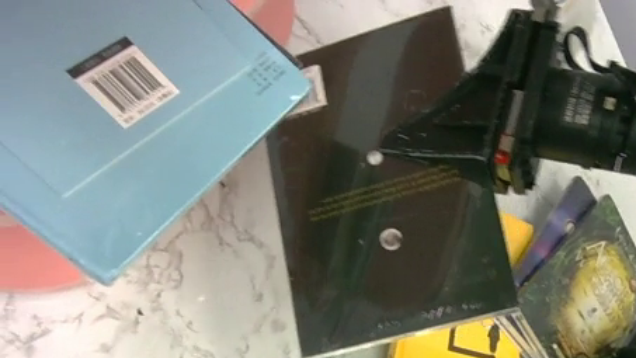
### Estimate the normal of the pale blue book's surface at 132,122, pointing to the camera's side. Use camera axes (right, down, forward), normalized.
(0.26, -0.36, -0.90)

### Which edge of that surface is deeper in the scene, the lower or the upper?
upper

